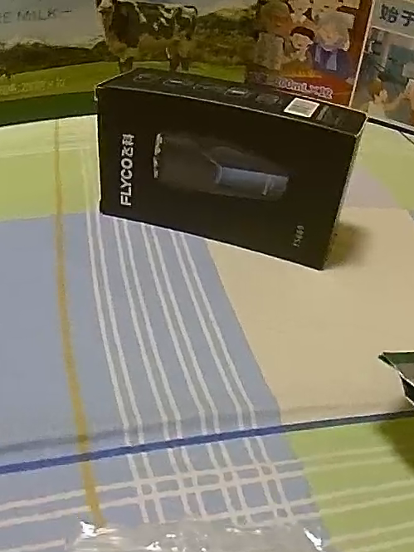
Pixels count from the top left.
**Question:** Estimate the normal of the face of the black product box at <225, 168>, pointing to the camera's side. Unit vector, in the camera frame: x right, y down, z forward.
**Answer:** x=-0.29, y=0.48, z=-0.83

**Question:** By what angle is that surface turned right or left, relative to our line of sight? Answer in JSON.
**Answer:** {"direction": "left", "degrees": 16}

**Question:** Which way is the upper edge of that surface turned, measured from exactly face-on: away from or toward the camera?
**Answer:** toward

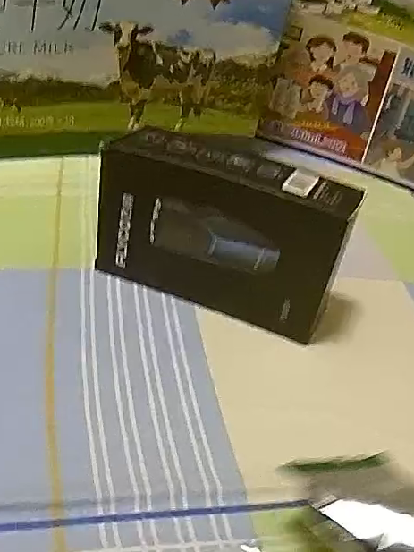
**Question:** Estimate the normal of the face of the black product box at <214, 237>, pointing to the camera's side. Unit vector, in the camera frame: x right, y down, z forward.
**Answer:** x=-0.33, y=0.40, z=-0.85

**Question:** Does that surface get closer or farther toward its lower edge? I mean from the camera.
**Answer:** farther

